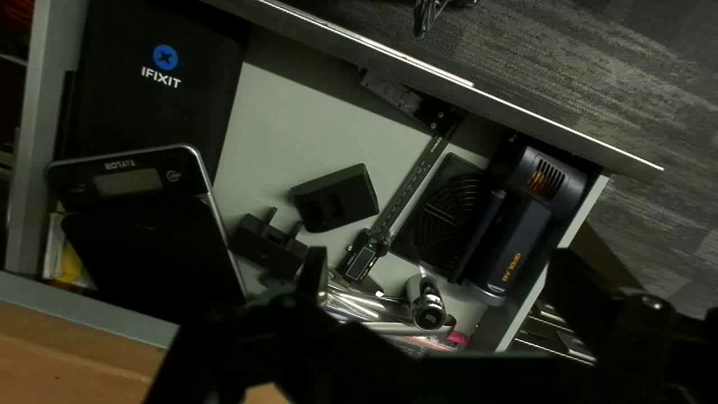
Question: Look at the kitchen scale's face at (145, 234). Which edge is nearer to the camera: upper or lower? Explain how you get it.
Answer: Normal (right, down, forward): x=0.02, y=0.39, z=-0.92
Result: Upper.

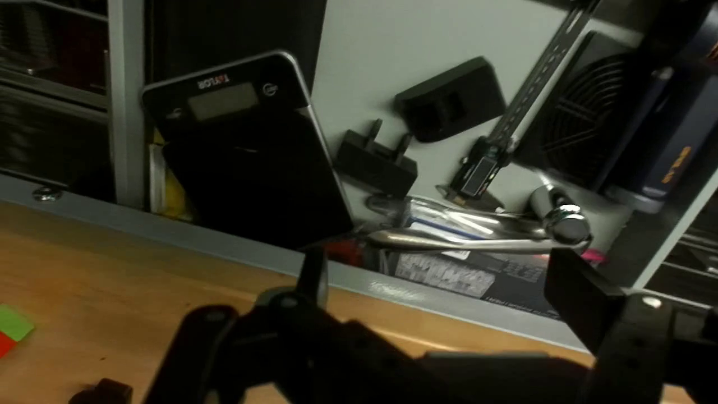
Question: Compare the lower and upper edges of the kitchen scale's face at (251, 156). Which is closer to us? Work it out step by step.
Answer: Normal (right, down, forward): x=-0.07, y=0.51, z=-0.86
Result: Upper.

